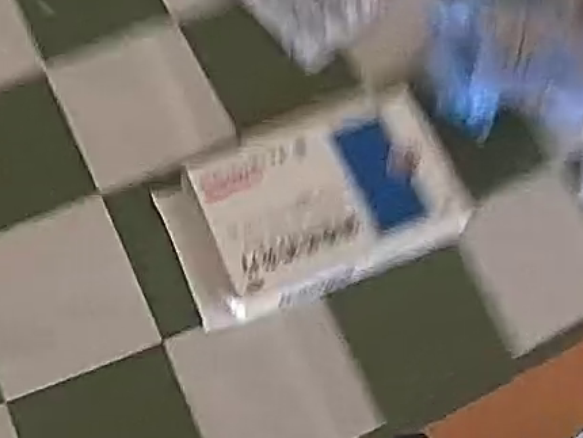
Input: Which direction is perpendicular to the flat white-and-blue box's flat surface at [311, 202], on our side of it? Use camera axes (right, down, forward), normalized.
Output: x=0.06, y=-0.44, z=-0.90
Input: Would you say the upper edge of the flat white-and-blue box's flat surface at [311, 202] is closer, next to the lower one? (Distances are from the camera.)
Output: no
